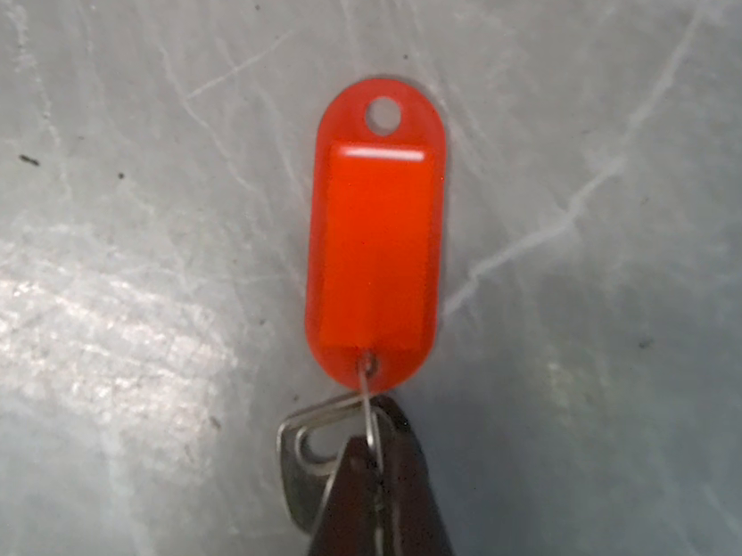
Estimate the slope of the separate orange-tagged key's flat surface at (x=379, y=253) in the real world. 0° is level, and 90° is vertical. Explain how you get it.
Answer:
Normal (right, down, forward): [0.01, 0.24, -0.97]
Up: [0.00, 0.22, -0.97]
Result: 1 degree
